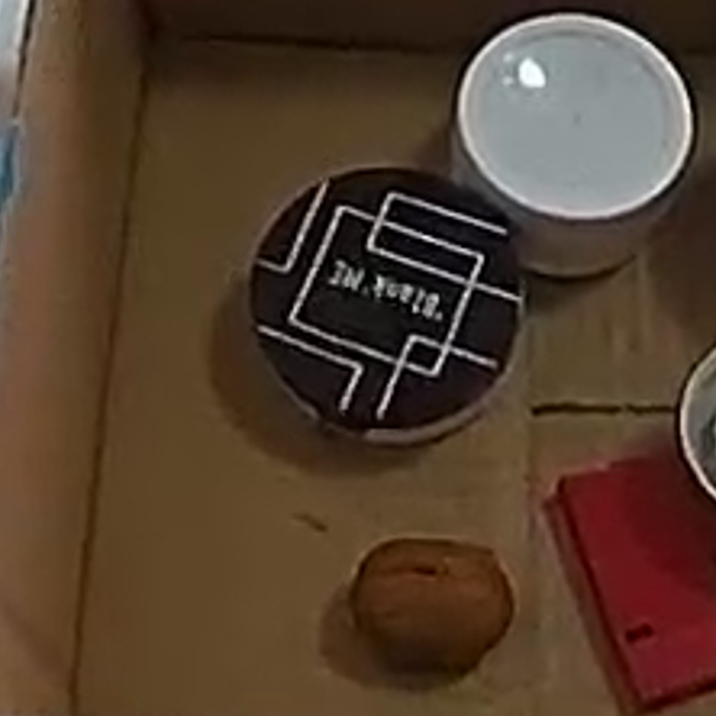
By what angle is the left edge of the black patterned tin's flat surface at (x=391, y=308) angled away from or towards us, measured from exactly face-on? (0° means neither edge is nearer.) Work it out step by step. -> Normal (right, down, forward): x=-0.05, y=-0.33, z=-0.94
Result: 2° away from us
